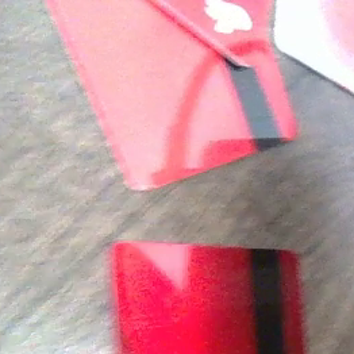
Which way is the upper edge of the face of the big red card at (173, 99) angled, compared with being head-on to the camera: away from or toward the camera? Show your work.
Normal (right, down, forward): [0.50, -0.25, -0.83]
Result: Away.
